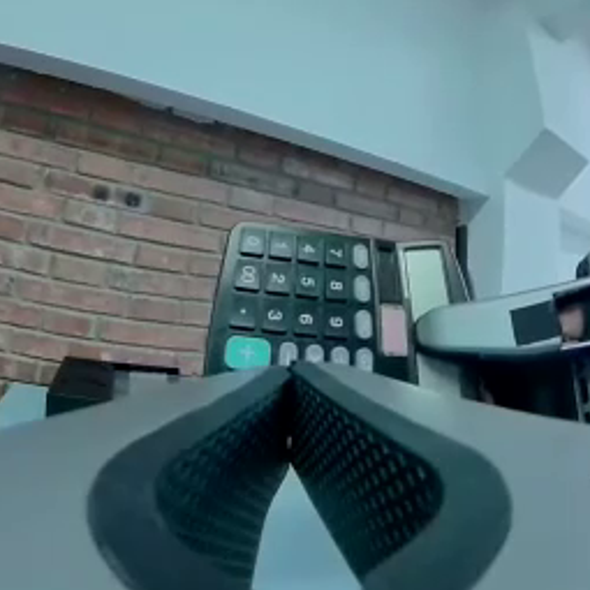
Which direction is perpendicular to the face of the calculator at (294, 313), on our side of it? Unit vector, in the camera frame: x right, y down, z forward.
[0.18, -0.36, -0.92]
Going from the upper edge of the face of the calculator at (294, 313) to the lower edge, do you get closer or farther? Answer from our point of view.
Closer.
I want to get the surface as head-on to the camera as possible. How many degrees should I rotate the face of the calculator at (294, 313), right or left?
Turn it left by 11 degrees.
